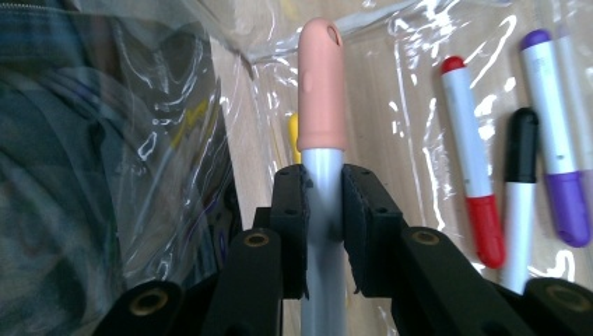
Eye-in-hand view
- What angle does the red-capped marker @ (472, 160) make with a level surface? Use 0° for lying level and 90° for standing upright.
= 1 deg.
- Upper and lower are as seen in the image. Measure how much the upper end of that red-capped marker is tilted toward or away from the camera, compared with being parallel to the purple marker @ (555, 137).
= Toward by 1 deg.
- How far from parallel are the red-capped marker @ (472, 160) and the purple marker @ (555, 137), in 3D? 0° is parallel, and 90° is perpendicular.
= 1 deg.
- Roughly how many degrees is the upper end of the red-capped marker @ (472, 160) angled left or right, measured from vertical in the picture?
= Left by 12 deg.
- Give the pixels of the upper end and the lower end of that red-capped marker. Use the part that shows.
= (449, 57) and (495, 268)
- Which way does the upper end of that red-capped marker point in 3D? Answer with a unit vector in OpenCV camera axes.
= [-0.20, -0.98, 0.02]
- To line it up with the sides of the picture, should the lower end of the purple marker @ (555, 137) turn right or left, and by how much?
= Turn it left by 12 deg.
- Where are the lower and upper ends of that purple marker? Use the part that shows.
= (578, 247) and (533, 31)
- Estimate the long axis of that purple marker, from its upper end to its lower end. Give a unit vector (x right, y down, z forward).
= [0.18, 0.98, -0.03]
